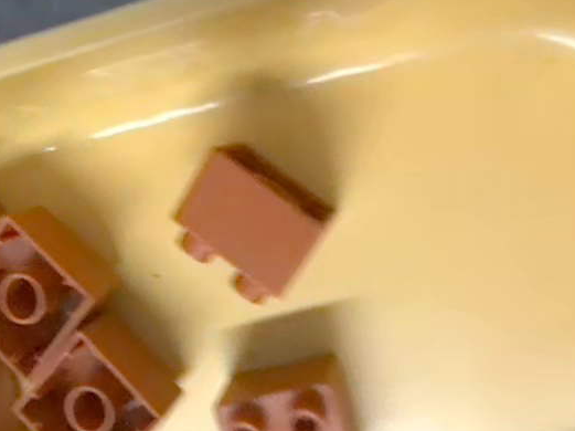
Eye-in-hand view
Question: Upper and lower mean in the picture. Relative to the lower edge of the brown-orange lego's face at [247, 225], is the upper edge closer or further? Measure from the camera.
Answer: closer

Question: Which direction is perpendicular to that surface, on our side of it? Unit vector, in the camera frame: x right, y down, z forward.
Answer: x=-0.12, y=0.13, z=-0.99

